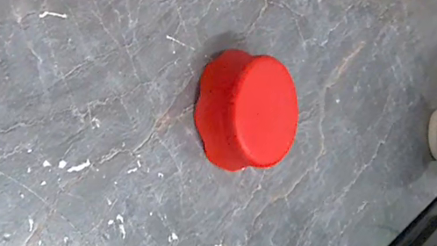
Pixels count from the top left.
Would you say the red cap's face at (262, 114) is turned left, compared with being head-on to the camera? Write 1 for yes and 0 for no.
0

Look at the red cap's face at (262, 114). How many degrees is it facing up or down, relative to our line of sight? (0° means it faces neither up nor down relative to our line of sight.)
Down by 3°

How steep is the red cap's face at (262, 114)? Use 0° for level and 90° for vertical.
1°

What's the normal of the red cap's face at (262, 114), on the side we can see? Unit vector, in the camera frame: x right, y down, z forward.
x=0.73, y=0.05, z=-0.68

